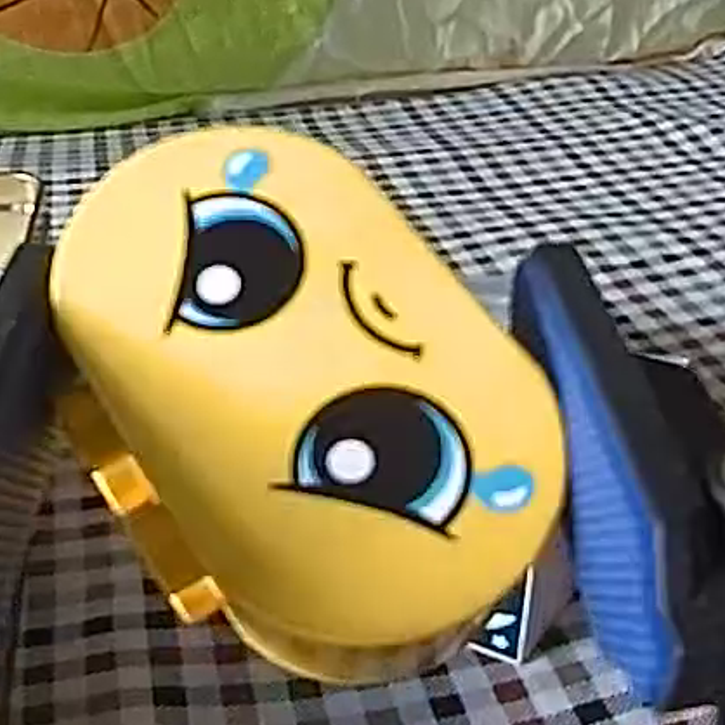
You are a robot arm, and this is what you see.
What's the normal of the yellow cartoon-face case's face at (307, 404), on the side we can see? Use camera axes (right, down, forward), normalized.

[0.00, -0.39, -0.92]

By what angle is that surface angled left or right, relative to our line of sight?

3 deg left

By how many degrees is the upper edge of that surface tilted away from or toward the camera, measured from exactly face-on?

21 deg away

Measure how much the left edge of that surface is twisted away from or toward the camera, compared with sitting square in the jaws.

4 deg away

